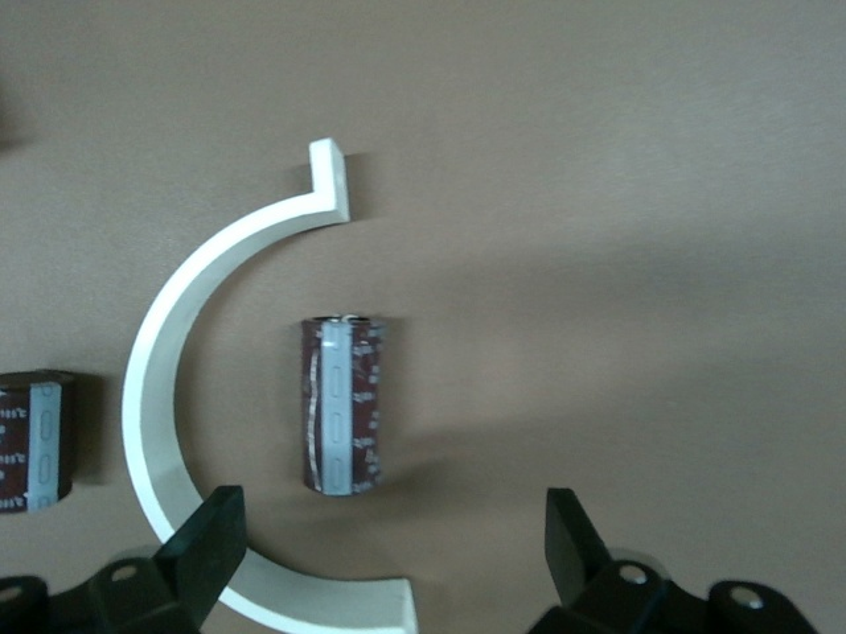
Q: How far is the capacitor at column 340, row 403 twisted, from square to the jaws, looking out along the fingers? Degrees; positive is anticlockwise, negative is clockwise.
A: -4
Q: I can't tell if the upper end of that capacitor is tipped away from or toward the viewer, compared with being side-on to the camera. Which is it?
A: Toward
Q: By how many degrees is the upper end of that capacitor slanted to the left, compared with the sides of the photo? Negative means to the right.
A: -2
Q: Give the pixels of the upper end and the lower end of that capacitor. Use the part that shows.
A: column 343, row 314 and column 337, row 495
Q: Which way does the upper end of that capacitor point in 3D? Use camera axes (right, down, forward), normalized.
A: [0.05, -1.00, -0.08]
